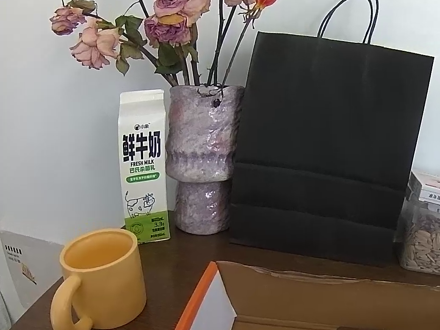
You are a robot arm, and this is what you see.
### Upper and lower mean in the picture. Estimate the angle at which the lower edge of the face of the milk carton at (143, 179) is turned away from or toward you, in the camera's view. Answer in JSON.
{"direction": "away", "degrees": 14}

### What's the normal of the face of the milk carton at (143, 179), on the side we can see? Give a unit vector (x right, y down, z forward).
(0.28, 0.21, -0.94)

